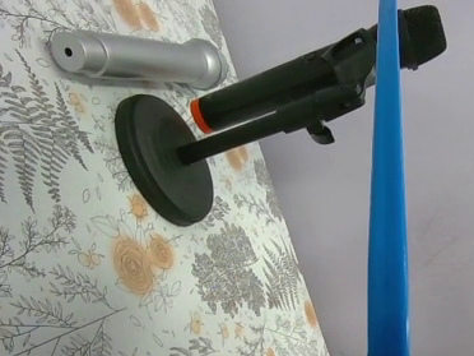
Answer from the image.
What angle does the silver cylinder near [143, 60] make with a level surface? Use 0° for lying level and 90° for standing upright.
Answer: 5°
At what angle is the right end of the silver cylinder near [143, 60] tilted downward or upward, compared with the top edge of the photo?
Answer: down by 4°
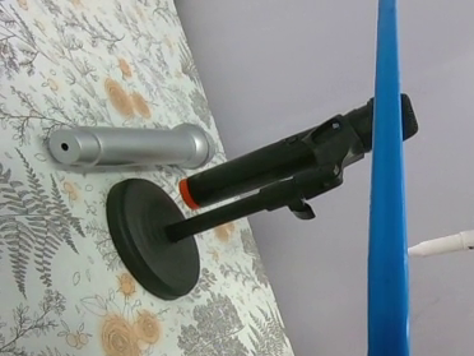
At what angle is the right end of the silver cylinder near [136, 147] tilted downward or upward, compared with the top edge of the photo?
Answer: down by 1°
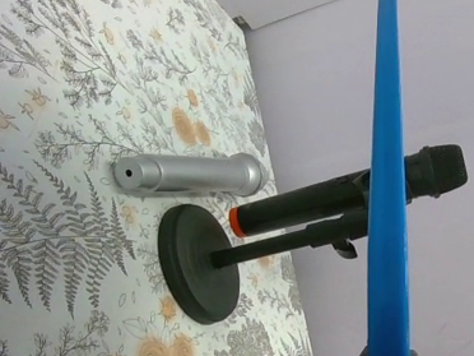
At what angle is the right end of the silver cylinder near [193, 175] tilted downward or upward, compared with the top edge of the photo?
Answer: down by 1°
